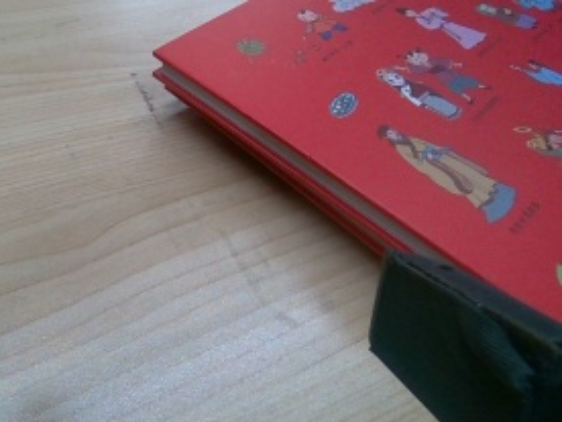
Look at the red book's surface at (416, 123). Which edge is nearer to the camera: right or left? the left edge
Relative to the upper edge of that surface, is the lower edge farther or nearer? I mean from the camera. nearer
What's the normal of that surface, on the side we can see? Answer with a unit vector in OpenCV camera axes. (0.27, -0.59, -0.76)
